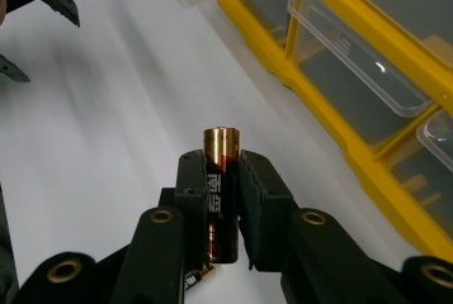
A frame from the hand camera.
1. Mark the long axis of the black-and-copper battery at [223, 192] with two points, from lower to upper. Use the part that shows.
[225, 263] and [221, 127]
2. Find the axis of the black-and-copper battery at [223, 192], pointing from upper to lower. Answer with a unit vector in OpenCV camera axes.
[0.04, 0.99, -0.10]
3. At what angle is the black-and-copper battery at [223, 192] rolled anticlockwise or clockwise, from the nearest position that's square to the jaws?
2° anticlockwise
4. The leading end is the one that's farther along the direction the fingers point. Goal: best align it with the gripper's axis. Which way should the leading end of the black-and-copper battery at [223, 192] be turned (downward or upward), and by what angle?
turn it 67° downward
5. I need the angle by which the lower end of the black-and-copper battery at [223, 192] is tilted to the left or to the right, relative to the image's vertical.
2° to the right
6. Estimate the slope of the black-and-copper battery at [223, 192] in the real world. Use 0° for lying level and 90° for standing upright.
17°
